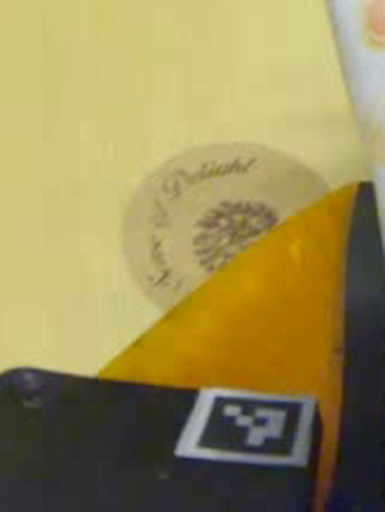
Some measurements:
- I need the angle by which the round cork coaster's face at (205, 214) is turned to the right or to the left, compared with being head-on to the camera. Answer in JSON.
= {"direction": "left", "degrees": 16}
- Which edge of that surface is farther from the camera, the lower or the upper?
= upper
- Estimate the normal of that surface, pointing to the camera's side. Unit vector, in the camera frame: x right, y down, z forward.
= (-0.29, -0.15, -0.95)
